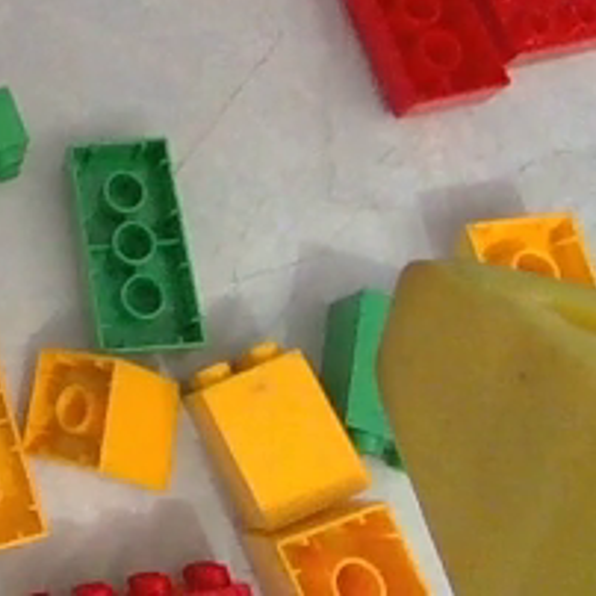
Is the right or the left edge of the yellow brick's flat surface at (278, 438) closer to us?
left

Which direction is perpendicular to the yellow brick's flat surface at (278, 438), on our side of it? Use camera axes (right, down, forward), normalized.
[0.25, -0.16, -0.95]

